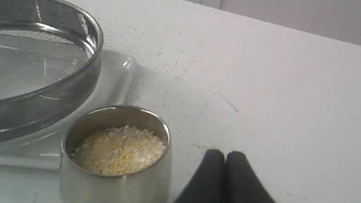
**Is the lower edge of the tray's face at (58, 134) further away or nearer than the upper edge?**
nearer

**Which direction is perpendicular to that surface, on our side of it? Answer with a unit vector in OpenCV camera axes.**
x=0.18, y=-0.78, z=-0.60

